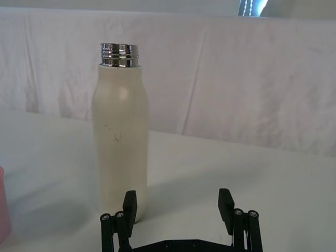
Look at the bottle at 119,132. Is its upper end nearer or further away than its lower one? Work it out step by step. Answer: Ends: upper 118,43; lower 122,221
Axis, lower to upper (right, down, forward): (0.04, -0.96, -0.26)
Result: Nearer
